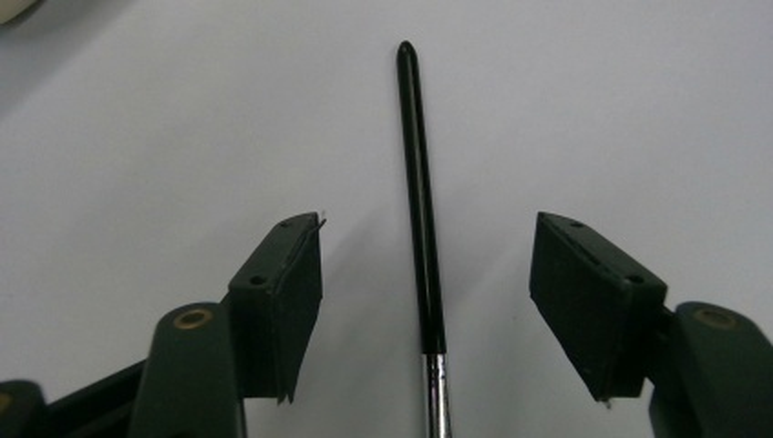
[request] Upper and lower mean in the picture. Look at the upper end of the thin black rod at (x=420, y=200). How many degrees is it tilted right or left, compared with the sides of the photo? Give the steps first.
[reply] Ends: upper (x=405, y=42); lower (x=434, y=353)
Result: 5 degrees left
